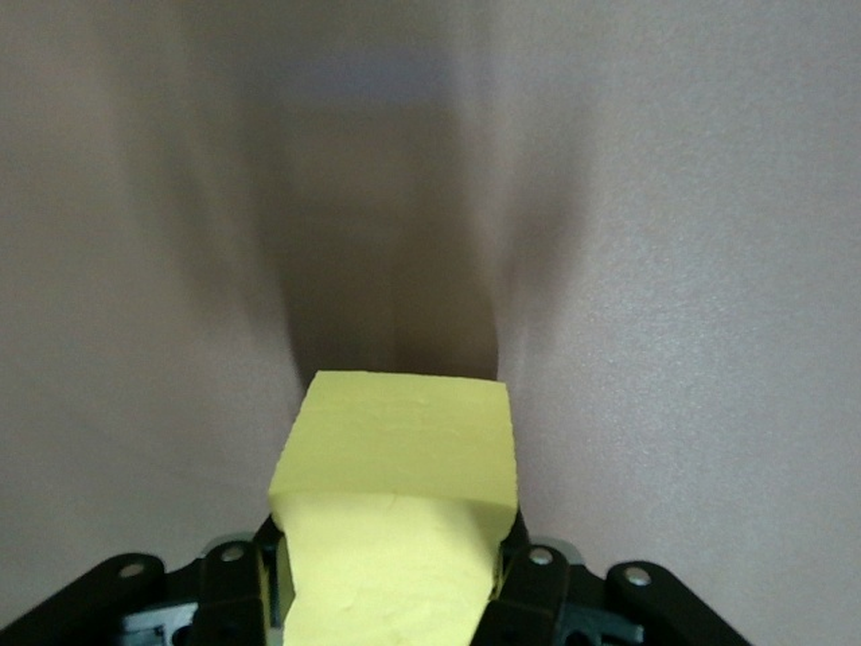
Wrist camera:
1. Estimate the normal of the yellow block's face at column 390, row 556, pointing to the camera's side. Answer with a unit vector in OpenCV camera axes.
x=-0.03, y=0.33, z=-0.94
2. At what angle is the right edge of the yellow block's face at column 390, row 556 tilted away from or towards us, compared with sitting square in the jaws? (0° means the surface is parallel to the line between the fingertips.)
2° towards.
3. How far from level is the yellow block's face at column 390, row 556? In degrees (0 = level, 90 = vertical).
10°.
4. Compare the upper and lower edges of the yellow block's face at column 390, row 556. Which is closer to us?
Upper.
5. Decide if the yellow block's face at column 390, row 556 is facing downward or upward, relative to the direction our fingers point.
Down.
